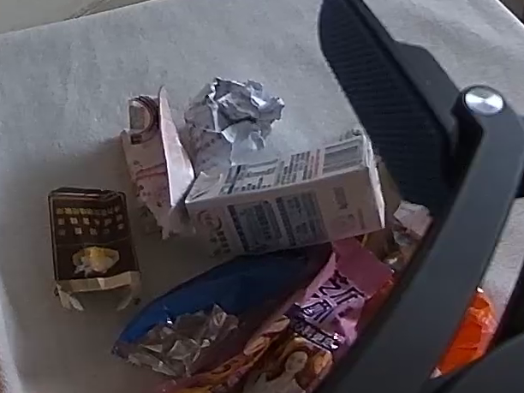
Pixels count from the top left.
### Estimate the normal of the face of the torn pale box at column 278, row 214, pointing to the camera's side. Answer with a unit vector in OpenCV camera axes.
[-0.14, 0.67, -0.73]

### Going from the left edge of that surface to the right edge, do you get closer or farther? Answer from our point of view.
closer

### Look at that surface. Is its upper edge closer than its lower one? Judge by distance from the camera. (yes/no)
yes

